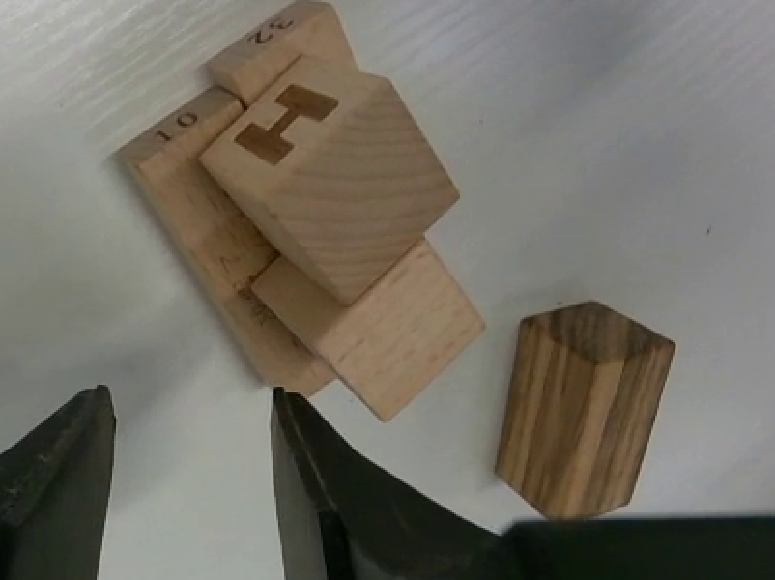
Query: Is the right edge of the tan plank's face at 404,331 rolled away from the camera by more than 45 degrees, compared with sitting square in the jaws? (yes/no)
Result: No
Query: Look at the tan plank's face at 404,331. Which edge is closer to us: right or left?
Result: Left
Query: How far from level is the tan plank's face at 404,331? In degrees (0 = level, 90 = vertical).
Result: 2 degrees
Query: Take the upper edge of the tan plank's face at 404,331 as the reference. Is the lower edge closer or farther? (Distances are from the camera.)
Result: Farther
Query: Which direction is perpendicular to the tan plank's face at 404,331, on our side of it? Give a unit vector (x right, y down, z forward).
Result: [0.53, 0.39, -0.75]
